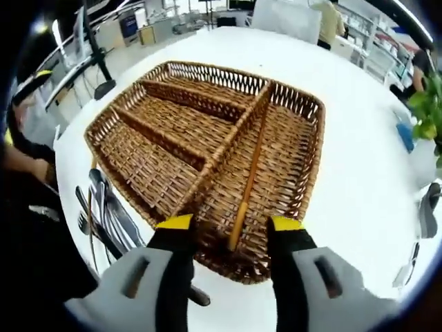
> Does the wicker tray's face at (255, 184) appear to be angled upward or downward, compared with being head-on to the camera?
Up
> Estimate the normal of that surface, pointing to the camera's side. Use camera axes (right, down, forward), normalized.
(-0.07, -0.44, -0.90)
